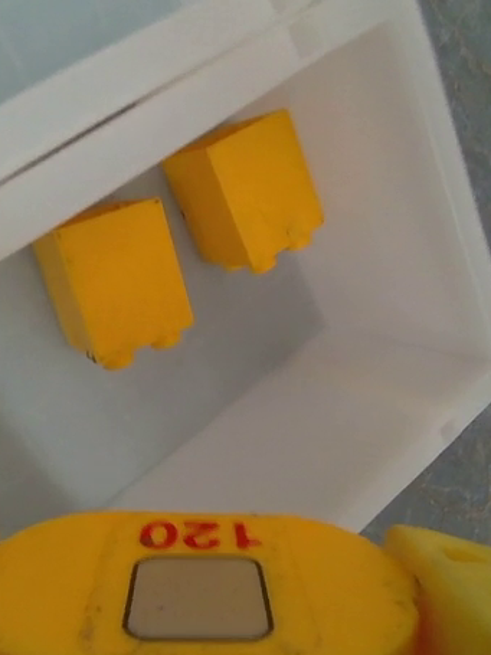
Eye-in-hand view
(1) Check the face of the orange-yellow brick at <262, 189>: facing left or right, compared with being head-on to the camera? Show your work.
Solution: Normal (right, down, forward): [0.52, 0.17, -0.84]
Result: Right
